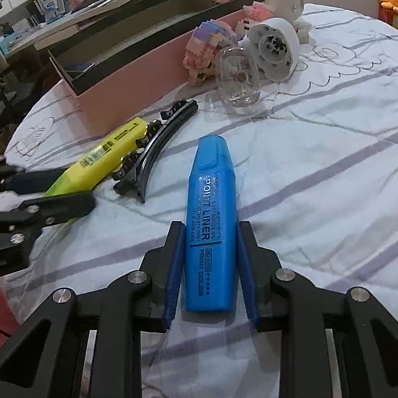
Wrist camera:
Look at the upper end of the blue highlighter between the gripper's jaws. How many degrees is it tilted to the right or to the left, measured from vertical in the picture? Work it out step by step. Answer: Ends: upper (212,135); lower (209,313)
Result: 1° to the right.
